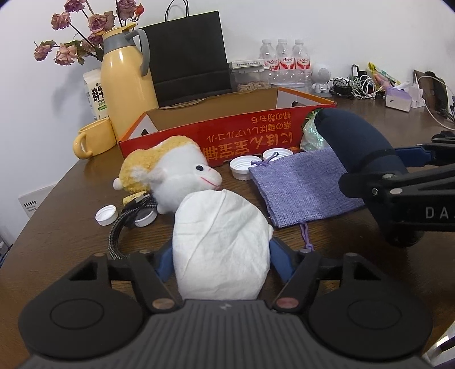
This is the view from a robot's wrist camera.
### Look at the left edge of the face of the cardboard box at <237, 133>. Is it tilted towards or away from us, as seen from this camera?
towards

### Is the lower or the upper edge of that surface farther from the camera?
lower

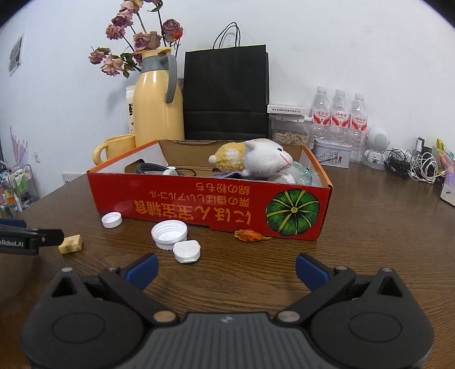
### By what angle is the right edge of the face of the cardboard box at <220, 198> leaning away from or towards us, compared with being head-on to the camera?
towards by 15 degrees

